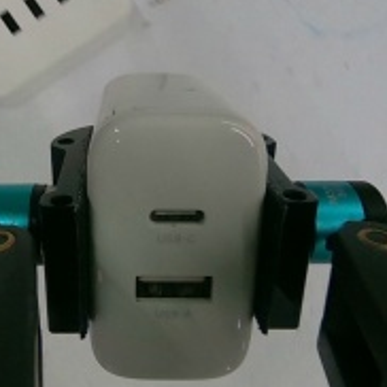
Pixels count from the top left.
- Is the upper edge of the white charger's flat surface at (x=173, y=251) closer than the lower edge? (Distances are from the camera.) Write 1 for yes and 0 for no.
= 1
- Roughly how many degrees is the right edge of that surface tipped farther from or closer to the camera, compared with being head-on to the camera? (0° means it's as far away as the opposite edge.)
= 6 degrees farther
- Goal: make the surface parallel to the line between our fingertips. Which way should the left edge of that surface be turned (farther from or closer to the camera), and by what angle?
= turn it 2 degrees closer to the camera
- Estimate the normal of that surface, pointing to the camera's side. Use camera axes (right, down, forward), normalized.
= x=0.14, y=0.36, z=-0.92
